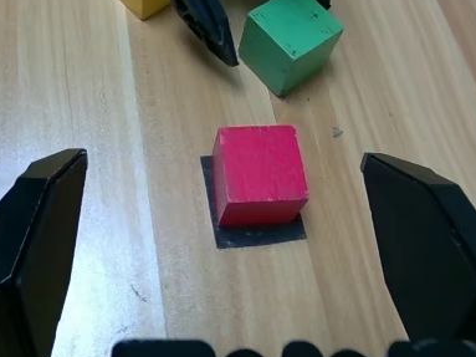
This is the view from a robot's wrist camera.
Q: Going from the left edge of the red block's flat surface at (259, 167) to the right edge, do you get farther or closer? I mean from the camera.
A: farther
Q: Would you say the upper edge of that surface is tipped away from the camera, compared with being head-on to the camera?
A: yes
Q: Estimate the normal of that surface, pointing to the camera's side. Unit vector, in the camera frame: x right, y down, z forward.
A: (0.14, -0.35, -0.93)
